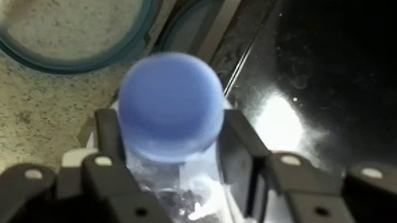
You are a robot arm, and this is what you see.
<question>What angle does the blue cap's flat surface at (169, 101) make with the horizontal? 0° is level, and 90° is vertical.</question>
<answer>28 degrees</answer>
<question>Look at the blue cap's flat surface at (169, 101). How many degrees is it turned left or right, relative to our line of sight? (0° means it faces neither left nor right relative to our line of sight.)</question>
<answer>4 degrees right</answer>
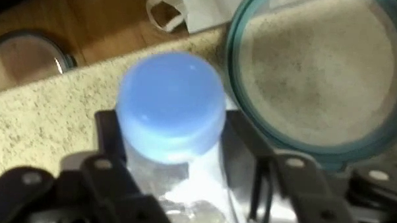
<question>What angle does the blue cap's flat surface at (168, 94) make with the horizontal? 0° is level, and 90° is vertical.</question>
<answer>26 degrees</answer>
